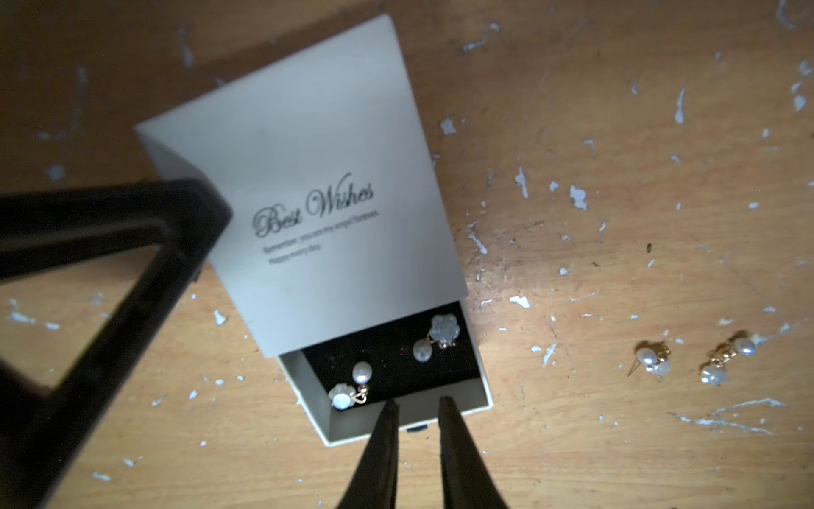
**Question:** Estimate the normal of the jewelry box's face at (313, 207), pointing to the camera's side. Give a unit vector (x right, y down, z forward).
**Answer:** x=0.00, y=0.35, z=-0.94

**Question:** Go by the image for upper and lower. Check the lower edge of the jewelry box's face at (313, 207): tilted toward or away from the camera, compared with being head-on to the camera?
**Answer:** away

